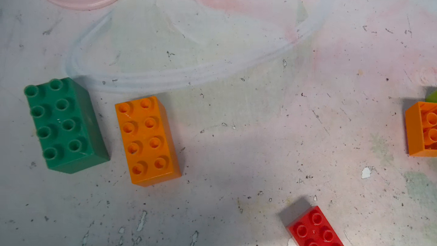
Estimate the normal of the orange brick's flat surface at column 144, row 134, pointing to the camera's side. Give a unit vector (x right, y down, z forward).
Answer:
x=-0.18, y=-0.38, z=-0.91
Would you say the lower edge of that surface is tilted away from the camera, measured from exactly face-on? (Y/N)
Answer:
N
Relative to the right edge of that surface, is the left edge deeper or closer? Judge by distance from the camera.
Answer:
Deeper
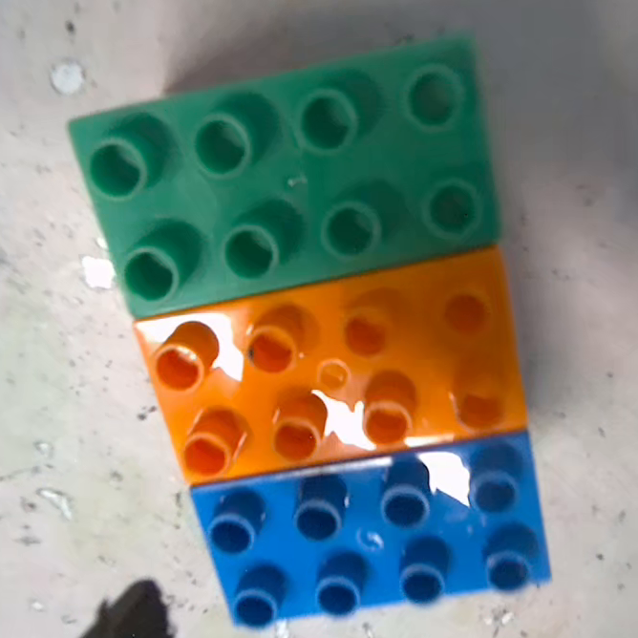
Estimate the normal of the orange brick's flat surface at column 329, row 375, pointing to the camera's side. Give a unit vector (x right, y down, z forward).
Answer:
x=-0.16, y=0.42, z=-0.90
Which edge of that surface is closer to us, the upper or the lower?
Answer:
Upper
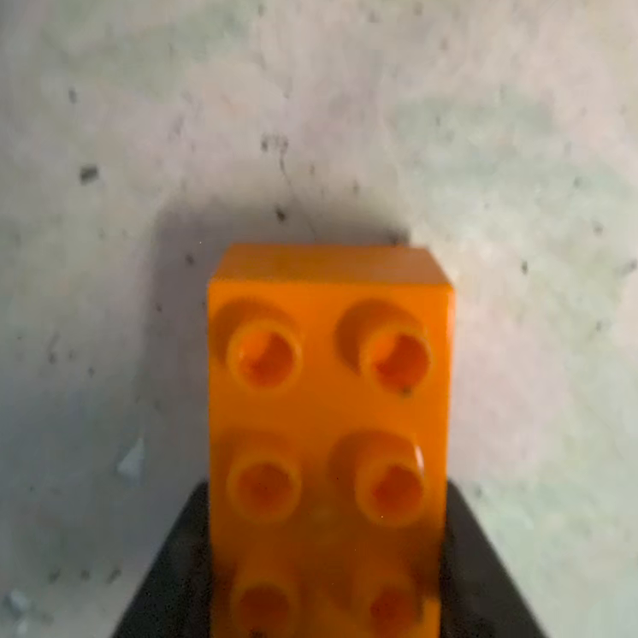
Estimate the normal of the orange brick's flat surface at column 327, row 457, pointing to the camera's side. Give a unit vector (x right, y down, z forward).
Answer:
x=-0.06, y=0.32, z=-0.95
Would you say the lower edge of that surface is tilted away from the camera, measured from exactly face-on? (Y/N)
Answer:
Y
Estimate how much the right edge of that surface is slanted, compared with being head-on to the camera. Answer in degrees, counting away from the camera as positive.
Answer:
-3
